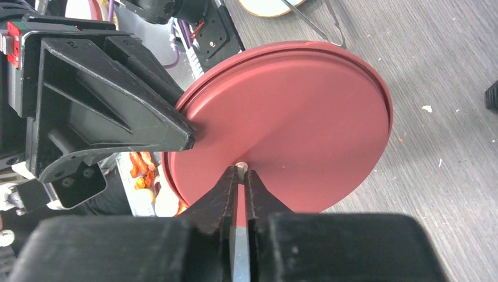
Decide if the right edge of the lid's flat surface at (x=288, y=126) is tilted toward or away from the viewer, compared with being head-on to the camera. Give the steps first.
Normal (right, down, forward): (0.13, 0.58, -0.80)
Result: Away from the viewer
